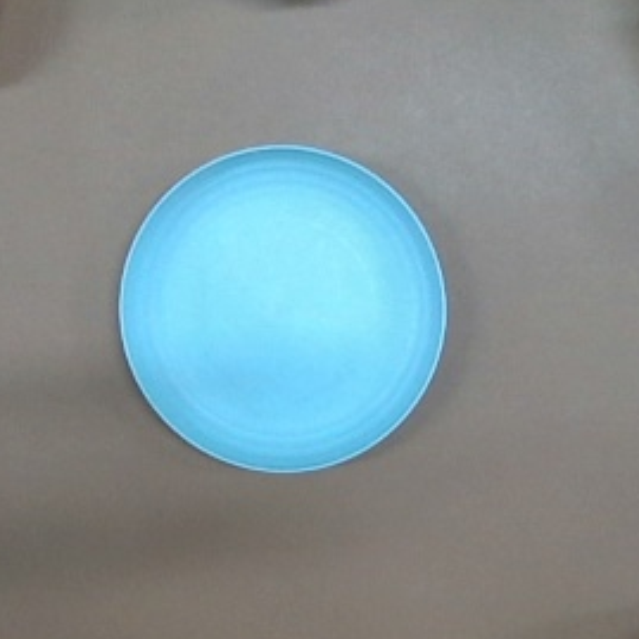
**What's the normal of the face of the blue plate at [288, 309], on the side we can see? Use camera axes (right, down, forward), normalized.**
(-0.01, 0.08, -1.00)

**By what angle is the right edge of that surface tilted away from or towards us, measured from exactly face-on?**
towards by 2 degrees

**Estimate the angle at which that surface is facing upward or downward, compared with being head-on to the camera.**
down by 4 degrees

